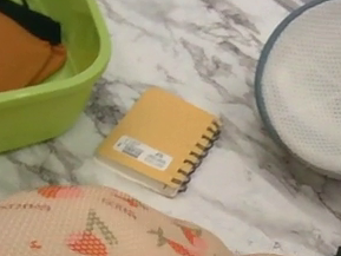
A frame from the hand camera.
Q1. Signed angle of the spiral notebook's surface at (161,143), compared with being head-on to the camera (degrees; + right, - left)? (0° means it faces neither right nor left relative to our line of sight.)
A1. 7

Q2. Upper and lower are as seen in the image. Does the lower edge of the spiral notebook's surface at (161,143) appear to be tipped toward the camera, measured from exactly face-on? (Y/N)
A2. Y

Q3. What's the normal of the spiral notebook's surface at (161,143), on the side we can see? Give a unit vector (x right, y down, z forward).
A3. [0.11, -0.71, -0.69]

